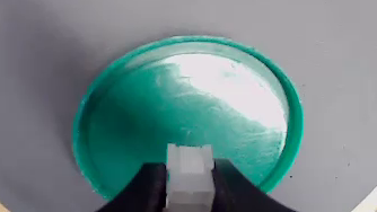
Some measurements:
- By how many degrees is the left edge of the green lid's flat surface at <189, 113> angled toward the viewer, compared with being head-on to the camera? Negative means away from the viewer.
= 6
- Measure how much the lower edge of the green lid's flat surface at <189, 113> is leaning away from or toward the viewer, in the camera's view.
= Away by 19 deg.
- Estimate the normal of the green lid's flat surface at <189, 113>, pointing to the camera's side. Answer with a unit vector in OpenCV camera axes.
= x=0.10, y=0.31, z=-0.95
